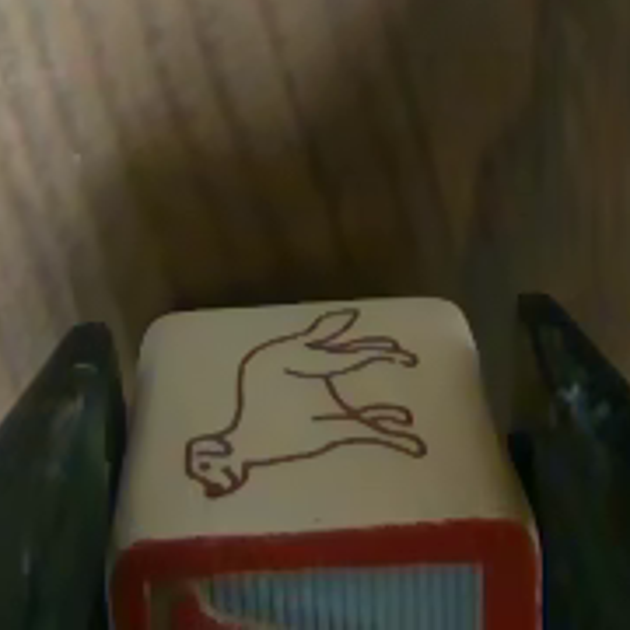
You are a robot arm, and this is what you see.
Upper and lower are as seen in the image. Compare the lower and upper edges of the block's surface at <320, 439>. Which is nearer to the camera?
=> The lower edge.
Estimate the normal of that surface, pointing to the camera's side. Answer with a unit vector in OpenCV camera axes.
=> x=-0.06, y=-0.79, z=-0.61
